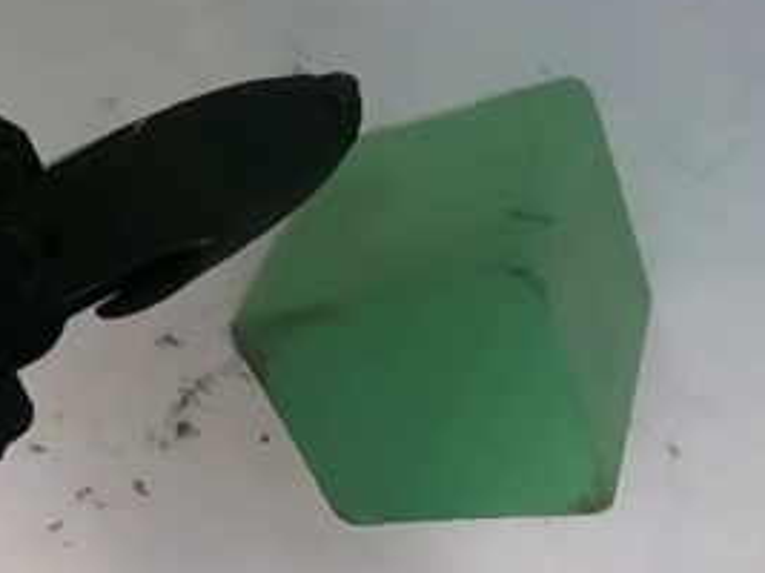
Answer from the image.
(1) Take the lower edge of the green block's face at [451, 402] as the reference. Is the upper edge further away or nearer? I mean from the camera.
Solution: Nearer
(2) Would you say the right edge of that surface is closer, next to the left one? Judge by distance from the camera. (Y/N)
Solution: Y
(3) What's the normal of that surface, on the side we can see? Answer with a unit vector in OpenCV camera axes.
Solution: (-0.25, 0.56, -0.79)
